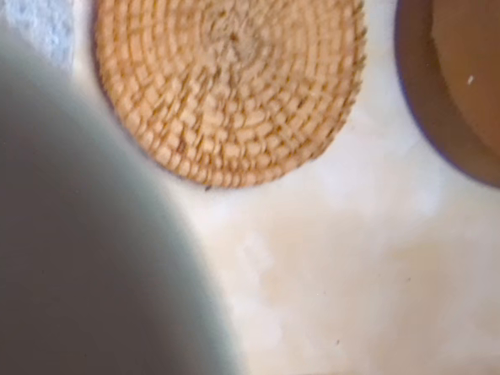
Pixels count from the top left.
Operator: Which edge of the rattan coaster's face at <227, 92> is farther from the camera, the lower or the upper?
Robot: the upper edge
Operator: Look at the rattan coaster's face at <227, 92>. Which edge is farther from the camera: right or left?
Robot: the right edge
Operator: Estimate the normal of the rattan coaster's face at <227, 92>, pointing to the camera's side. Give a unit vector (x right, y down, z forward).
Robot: x=0.70, y=-0.34, z=-0.62
